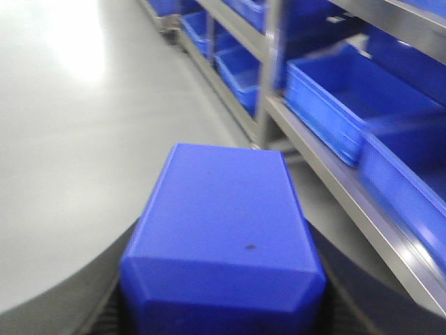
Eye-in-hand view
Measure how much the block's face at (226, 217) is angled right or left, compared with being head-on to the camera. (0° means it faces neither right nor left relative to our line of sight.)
right by 6°
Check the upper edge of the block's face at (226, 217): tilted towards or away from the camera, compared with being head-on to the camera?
away from the camera
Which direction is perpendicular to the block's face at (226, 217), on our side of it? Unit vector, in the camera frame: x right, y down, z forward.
[0.05, -0.87, -0.49]
